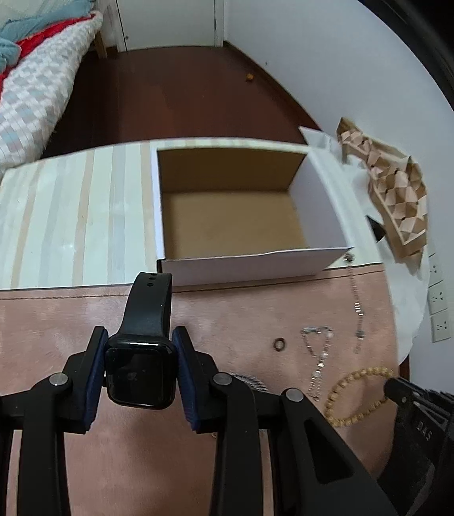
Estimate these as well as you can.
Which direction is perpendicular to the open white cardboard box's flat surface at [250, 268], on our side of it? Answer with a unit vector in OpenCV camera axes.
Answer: x=0.15, y=0.92, z=-0.37
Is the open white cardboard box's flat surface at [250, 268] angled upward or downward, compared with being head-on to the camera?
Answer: Down.
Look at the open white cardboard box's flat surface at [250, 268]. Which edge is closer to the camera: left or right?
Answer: Left.
